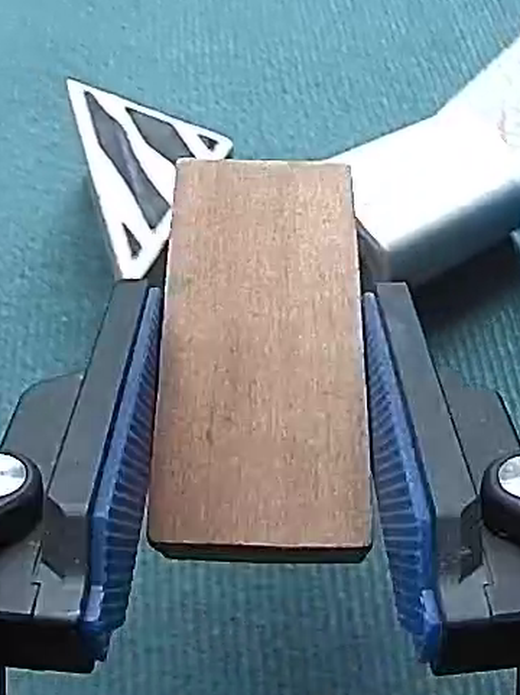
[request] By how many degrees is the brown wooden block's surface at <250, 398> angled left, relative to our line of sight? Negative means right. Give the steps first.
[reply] Normal (right, down, forward): [0.06, -0.38, -0.92]
Result: -3
